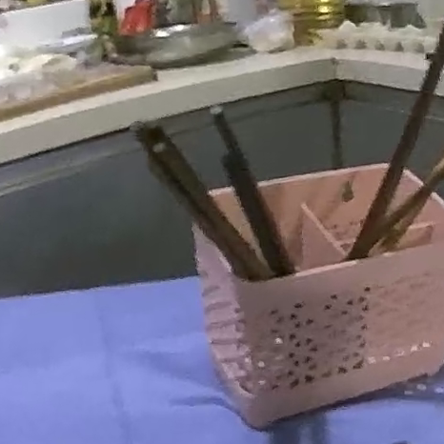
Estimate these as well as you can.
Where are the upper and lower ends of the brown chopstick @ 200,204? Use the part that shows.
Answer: 139,125 and 259,285
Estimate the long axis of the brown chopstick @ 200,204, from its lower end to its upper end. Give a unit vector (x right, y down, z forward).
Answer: (-0.39, -0.54, -0.75)
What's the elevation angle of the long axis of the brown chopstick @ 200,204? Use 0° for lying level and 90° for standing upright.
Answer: 55 deg.
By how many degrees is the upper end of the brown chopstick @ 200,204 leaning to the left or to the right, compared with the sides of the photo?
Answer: 37 deg to the left.
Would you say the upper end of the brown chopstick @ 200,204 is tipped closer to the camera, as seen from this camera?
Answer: Yes.
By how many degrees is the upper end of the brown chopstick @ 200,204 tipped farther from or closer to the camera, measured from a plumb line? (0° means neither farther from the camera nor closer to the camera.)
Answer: 28 deg closer to the camera.
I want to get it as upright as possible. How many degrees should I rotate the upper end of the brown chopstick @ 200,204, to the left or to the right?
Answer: Turn it 24 deg to the right.
